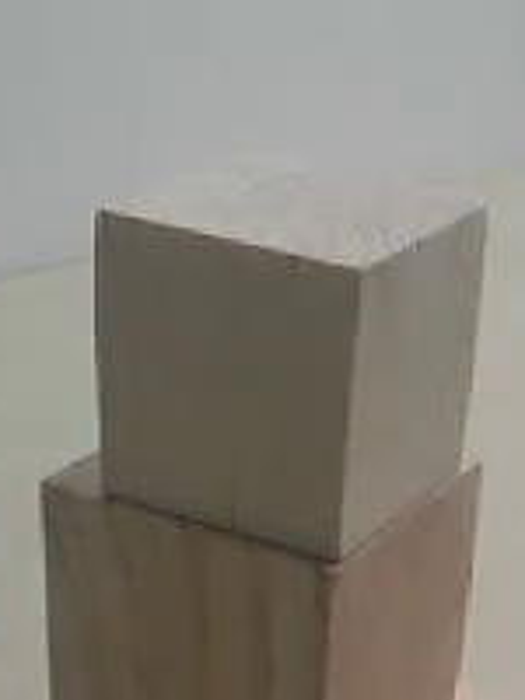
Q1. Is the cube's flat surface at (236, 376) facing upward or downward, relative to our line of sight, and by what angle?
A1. Down by 21°.

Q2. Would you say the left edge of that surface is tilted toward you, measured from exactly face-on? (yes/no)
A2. No.

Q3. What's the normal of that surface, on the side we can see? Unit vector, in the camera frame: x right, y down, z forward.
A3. [-0.49, 0.30, -0.82]

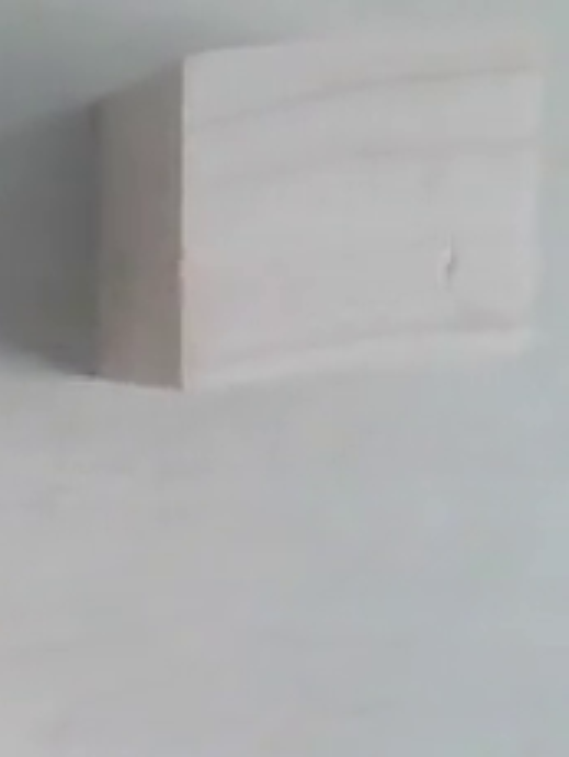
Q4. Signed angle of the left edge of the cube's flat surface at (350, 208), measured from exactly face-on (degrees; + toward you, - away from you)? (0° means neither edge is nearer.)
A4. 21

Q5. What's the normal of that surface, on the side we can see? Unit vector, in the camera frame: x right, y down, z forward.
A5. [0.33, 0.02, -0.94]

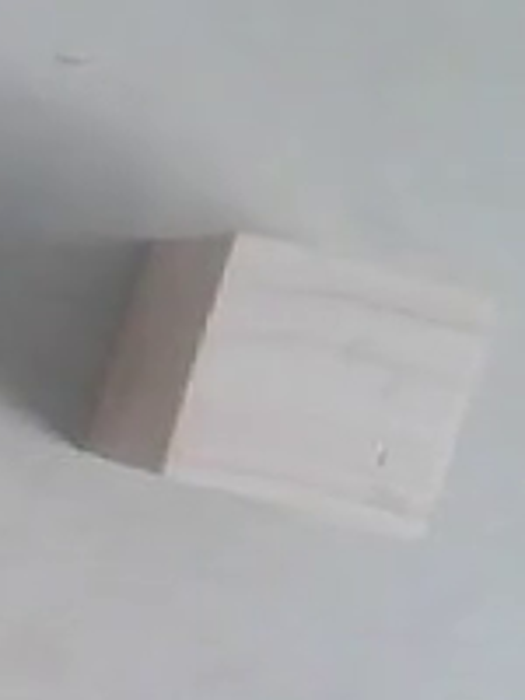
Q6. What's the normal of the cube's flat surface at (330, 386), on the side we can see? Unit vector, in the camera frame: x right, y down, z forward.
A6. [0.37, 0.02, -0.93]

